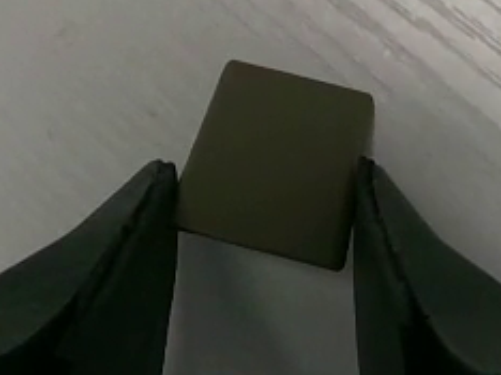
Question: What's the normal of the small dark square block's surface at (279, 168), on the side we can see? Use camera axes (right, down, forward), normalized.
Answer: (0.02, -0.50, -0.87)

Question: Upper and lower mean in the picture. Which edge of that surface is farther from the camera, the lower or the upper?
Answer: the upper edge

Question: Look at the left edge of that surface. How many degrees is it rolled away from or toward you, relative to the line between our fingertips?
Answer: 4 deg toward me

